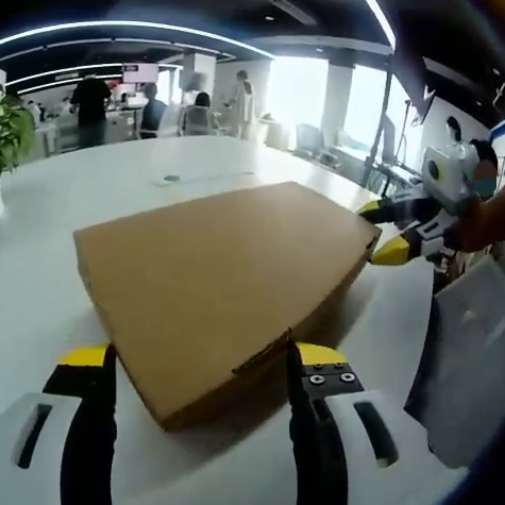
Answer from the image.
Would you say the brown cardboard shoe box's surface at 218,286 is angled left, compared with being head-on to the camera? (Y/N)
N
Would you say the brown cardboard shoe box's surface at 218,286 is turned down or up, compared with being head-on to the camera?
up
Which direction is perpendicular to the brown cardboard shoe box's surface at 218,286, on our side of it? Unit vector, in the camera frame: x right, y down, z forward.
(0.20, -0.79, -0.58)
